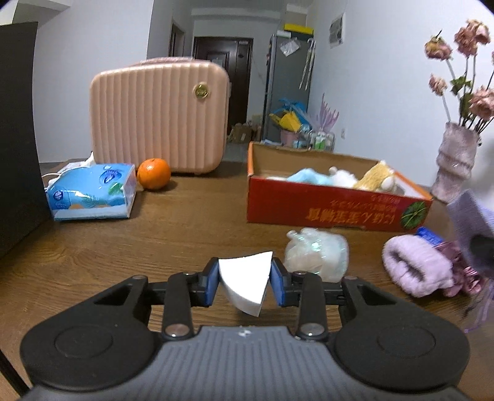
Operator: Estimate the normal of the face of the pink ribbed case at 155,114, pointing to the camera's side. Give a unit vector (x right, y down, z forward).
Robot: (0.06, 0.44, -0.89)
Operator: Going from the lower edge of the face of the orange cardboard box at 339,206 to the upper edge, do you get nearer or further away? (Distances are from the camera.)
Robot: Nearer.
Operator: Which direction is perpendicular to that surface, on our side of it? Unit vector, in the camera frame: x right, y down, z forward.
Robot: (-0.02, 0.50, -0.87)
